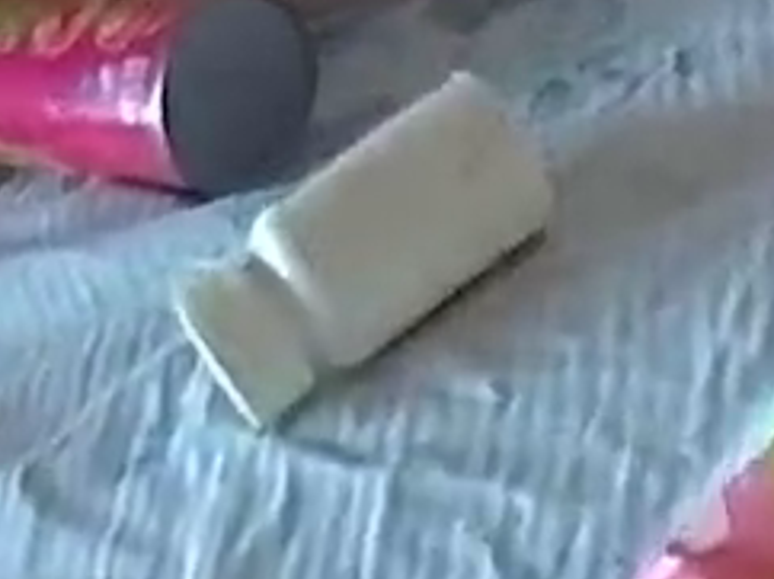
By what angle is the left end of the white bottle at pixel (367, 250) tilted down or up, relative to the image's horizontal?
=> 37° down
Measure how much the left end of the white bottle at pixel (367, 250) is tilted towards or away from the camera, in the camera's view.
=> 7° towards the camera
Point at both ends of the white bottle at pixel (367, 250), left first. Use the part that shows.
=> (211, 371) and (529, 134)
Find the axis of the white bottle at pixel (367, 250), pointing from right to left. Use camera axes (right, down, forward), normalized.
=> (-0.81, 0.57, -0.13)
